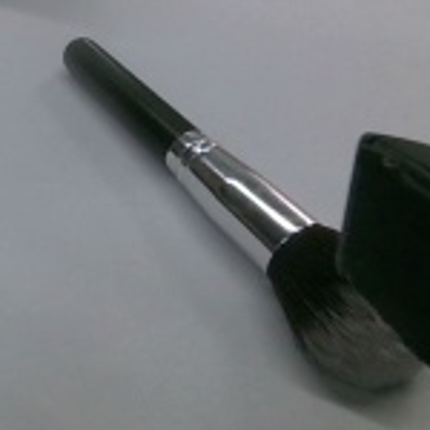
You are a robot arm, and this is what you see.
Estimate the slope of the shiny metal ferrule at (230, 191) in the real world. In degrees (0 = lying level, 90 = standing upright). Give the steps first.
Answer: Ends: left (176, 141); right (289, 246)
Axis, right to left (right, down, forward): (-0.58, -0.61, 0.53)
Up: (0.17, -0.69, -0.70)
Result: 3°
